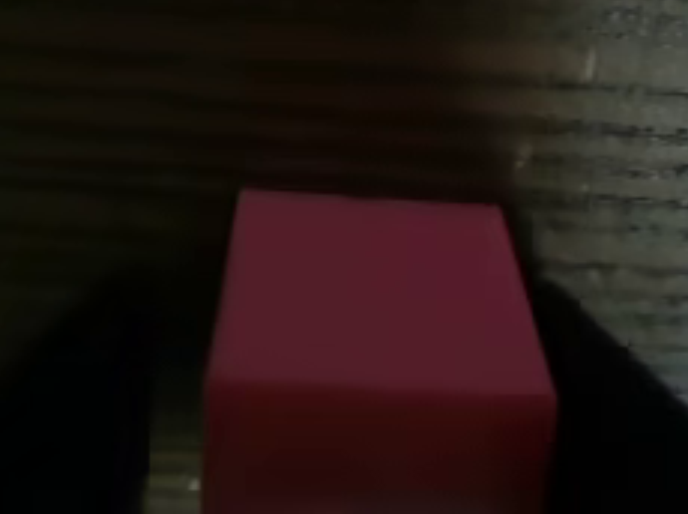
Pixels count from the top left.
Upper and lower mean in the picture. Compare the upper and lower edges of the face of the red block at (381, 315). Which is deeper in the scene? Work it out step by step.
Normal (right, down, forward): (0.08, -0.81, -0.58)
Result: Upper.
